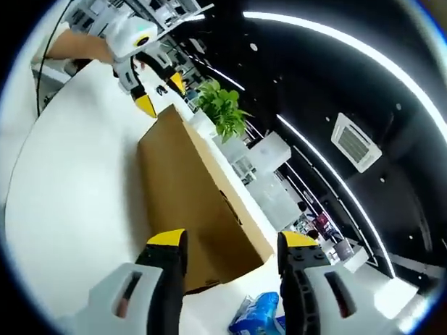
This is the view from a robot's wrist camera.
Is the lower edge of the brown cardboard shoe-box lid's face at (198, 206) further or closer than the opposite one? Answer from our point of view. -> Closer.
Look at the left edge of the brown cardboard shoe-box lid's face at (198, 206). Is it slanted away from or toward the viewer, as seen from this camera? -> Away.
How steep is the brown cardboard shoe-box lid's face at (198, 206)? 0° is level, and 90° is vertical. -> 89°.
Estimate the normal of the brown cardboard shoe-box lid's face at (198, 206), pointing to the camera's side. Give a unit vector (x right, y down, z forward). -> (-0.48, -0.36, -0.80)
